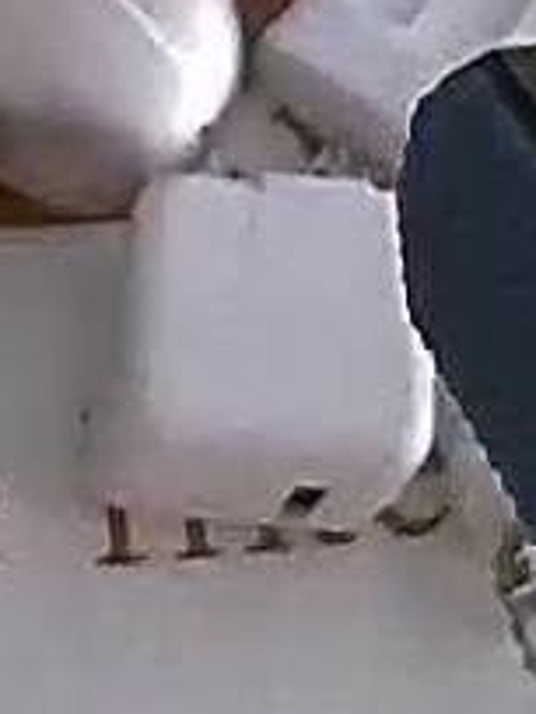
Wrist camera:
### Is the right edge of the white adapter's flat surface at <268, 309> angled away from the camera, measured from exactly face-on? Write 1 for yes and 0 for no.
1

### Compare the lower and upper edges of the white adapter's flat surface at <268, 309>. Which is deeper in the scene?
upper

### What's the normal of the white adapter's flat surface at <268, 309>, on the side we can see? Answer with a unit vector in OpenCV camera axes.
x=0.19, y=-0.39, z=-0.90

